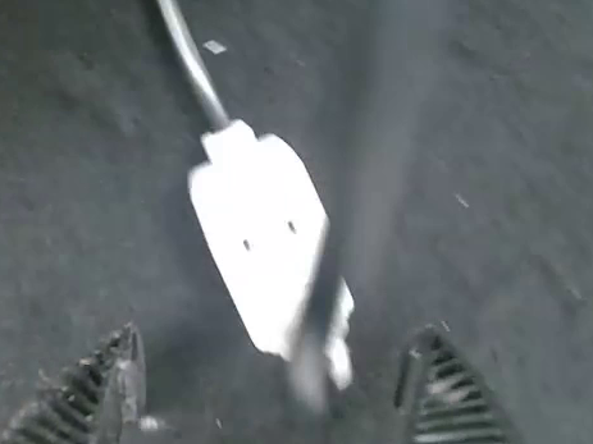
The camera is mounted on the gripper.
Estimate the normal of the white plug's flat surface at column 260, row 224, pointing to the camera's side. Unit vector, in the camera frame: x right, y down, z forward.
[0.25, 0.33, -0.91]

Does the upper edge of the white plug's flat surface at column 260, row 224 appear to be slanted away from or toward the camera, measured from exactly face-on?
Toward

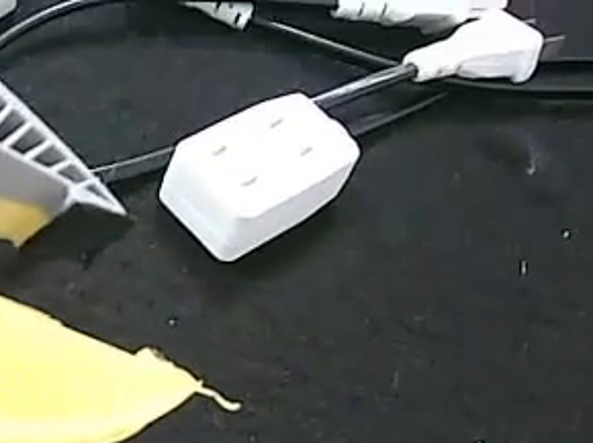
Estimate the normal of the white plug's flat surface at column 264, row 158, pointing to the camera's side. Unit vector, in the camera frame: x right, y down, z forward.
[0.44, -0.48, -0.76]

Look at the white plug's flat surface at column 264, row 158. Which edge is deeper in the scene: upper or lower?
Upper

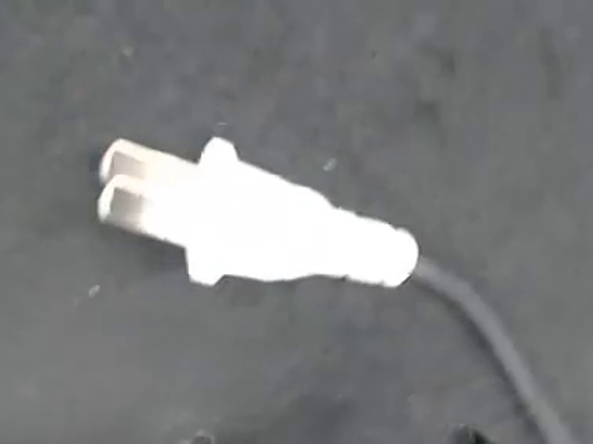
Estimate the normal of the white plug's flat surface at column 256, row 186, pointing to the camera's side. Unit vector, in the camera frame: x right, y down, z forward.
[0.21, 0.29, -0.94]

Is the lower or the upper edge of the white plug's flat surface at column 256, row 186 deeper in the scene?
Lower

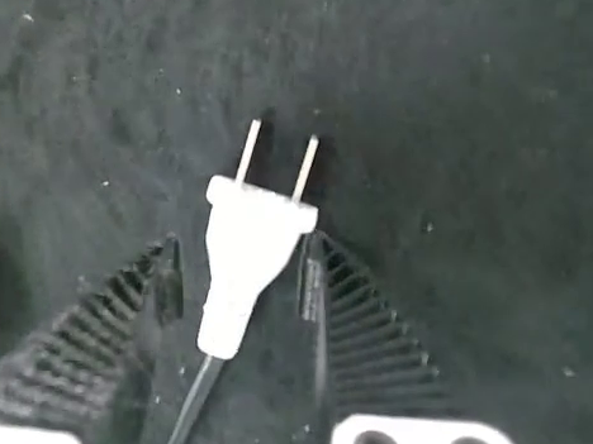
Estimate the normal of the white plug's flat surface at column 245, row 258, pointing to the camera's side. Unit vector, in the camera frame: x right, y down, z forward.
[0.00, 0.38, -0.92]

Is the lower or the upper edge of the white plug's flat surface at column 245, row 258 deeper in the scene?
Lower

